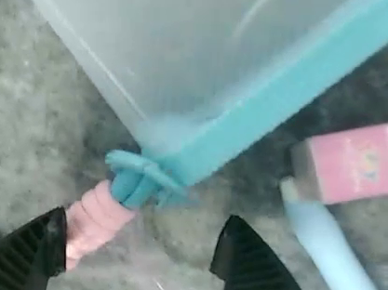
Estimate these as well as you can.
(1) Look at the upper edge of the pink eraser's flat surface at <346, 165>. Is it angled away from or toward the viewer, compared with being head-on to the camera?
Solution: toward
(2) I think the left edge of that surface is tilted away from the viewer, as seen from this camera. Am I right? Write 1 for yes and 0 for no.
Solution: 0
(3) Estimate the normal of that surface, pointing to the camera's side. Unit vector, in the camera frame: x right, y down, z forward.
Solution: x=0.09, y=0.23, z=-0.97
